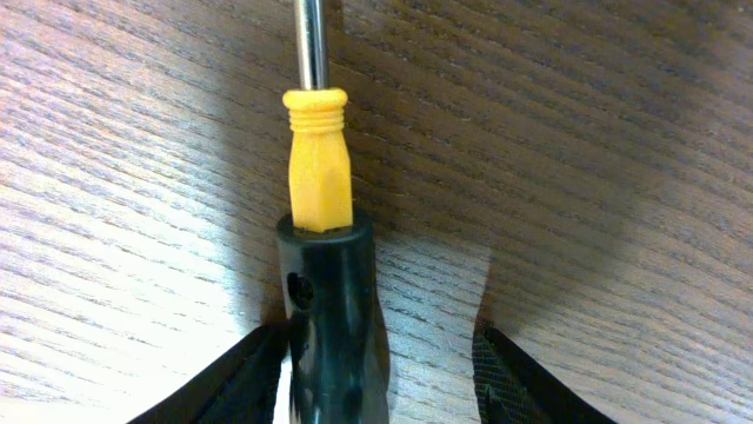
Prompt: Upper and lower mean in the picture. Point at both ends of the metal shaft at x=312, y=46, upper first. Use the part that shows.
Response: x=307, y=0 and x=316, y=89

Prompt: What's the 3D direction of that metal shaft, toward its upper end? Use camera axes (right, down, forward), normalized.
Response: (-0.05, -0.95, -0.32)

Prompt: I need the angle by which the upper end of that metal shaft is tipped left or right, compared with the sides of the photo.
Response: 6° left

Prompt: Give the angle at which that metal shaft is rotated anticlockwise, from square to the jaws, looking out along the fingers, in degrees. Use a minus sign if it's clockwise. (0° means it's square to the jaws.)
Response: 4

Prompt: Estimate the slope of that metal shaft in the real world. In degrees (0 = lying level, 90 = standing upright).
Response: 5°

